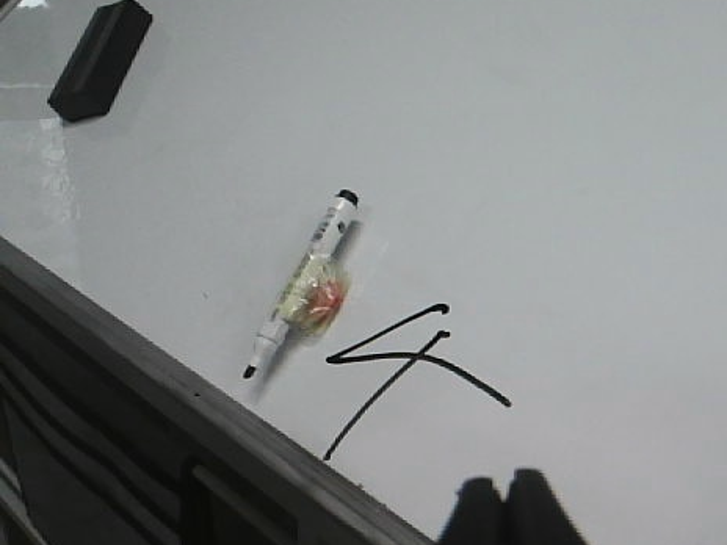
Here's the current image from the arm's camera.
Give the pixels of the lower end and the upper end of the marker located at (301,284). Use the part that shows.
(247,379) and (353,192)
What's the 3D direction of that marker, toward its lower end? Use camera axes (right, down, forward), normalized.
(-0.47, 0.86, -0.20)
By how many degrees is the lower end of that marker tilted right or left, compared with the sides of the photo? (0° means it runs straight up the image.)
left by 30°
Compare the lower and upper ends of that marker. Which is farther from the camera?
the upper end
